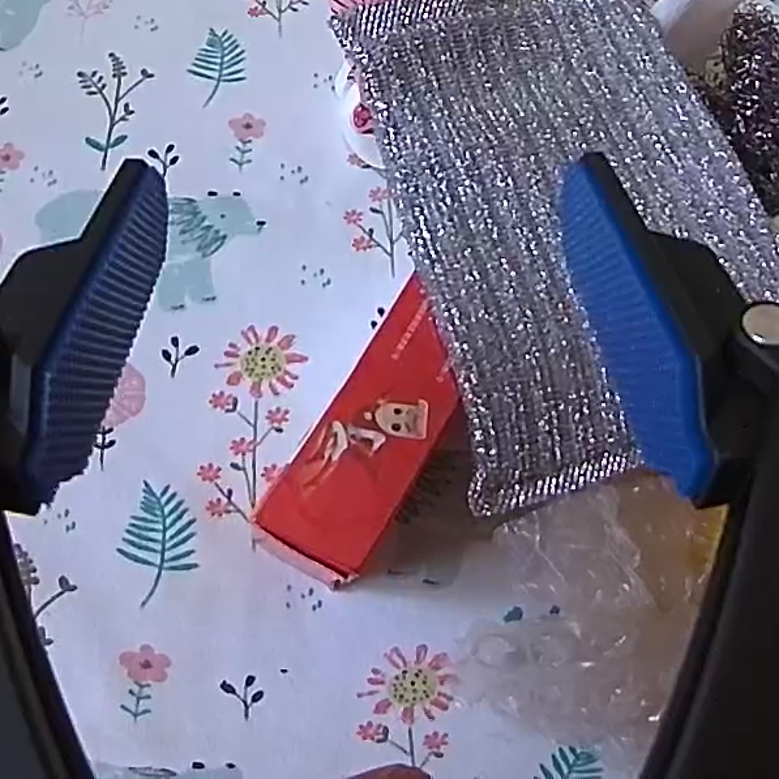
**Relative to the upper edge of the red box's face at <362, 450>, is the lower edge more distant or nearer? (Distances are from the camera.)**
Nearer.

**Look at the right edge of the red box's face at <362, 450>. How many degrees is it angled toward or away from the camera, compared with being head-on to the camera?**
Away from the camera by 2°.

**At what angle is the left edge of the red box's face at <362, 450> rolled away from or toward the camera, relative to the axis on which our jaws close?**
Toward the camera by 2°.

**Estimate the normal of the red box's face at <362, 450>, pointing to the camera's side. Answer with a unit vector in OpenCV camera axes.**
[0.07, -0.34, -0.94]

